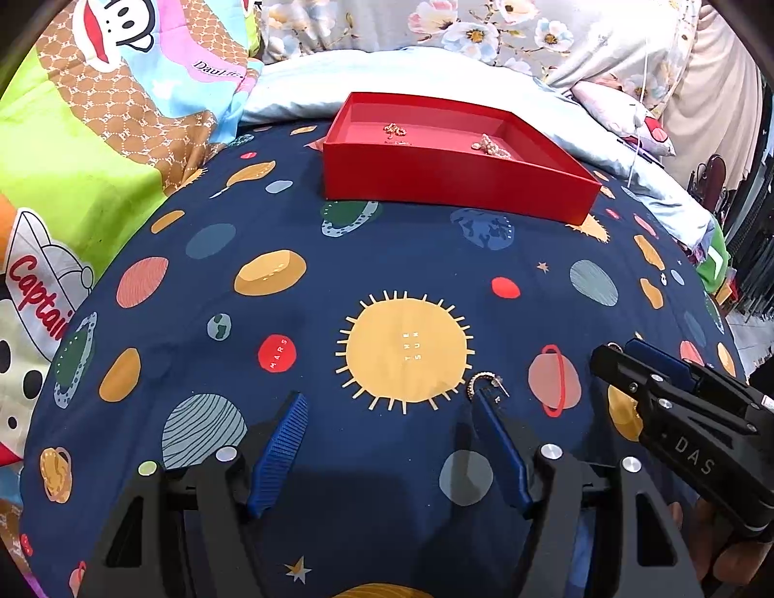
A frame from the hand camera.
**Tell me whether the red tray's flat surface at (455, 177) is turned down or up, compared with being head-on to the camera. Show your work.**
Normal (right, down, forward): [0.02, 0.78, -0.63]
Result: down

